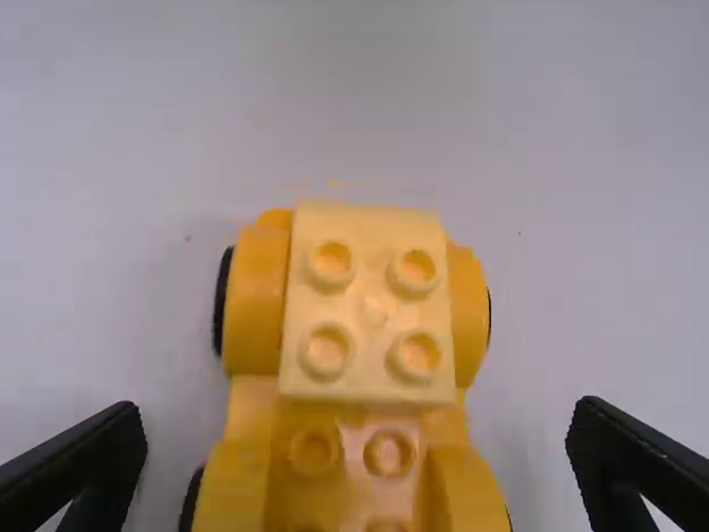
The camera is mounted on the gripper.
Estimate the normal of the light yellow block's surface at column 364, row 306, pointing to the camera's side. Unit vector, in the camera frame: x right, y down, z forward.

[0.14, -0.40, -0.91]

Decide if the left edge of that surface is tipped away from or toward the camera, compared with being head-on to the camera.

Toward

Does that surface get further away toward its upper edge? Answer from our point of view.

Yep

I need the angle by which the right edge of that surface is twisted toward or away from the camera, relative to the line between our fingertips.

Away by 8°

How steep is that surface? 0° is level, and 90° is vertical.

1°

